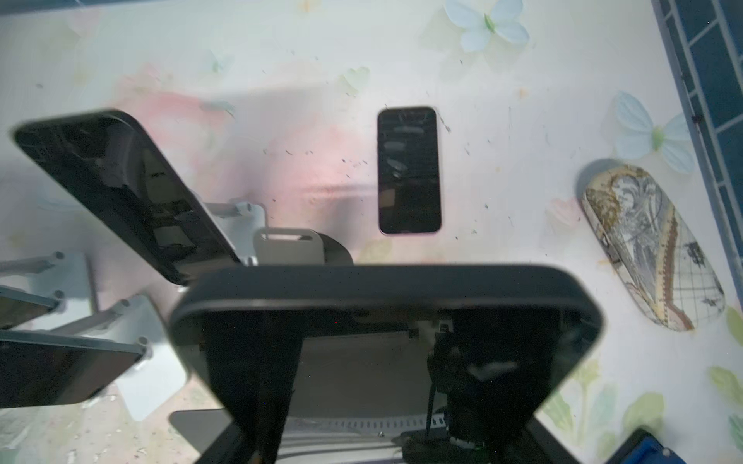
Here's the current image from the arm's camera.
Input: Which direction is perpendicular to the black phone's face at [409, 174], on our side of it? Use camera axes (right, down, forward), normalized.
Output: [-0.09, -0.21, -0.97]
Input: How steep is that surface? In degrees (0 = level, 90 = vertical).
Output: 2°
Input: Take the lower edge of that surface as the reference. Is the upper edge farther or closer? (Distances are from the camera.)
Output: farther
